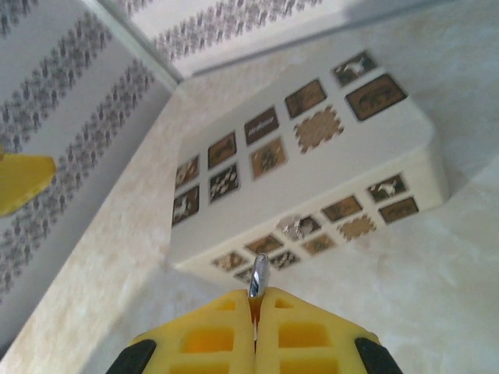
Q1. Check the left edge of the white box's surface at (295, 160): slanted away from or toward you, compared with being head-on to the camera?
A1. Away from me

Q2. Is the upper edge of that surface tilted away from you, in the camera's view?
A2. Yes

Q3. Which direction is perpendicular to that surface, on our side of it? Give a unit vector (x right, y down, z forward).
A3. [-0.57, -0.51, -0.64]

